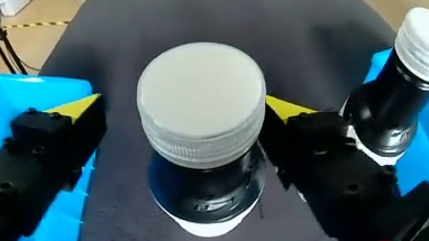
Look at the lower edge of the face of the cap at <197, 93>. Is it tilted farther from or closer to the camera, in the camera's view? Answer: Closer
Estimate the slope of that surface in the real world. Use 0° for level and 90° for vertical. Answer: 8 degrees
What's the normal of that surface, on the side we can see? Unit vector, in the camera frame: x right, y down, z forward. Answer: [0.03, -0.42, -0.91]
